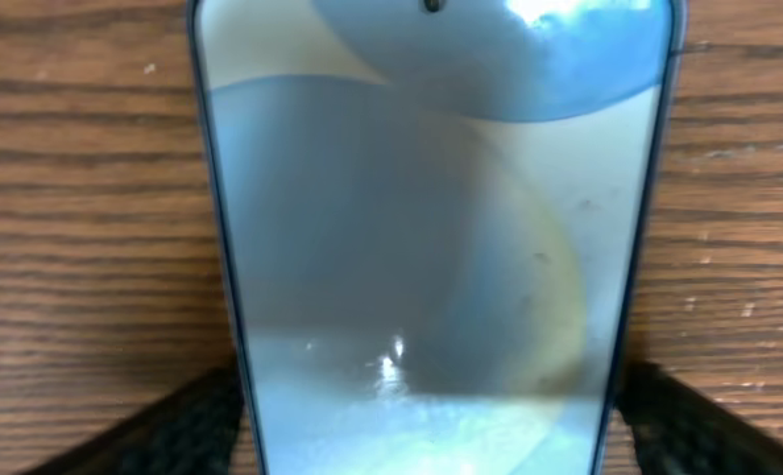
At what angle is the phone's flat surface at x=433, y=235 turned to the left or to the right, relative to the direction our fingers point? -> 0 degrees
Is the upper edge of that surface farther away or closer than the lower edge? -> closer
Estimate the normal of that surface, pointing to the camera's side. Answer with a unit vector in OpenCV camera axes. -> x=-0.06, y=0.31, z=-0.95
